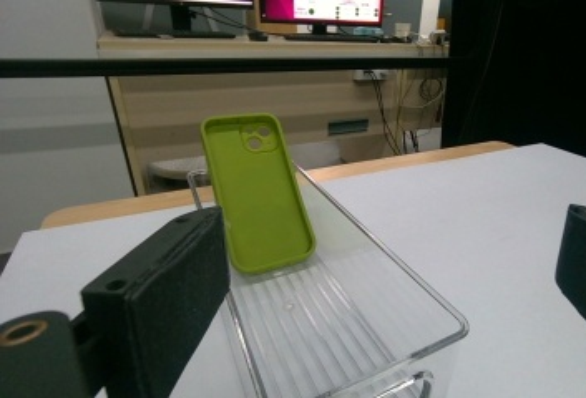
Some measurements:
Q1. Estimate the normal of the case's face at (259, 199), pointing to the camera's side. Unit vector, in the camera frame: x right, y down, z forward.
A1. (0.18, -0.37, -0.91)

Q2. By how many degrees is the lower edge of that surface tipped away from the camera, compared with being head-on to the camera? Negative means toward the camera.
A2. -22

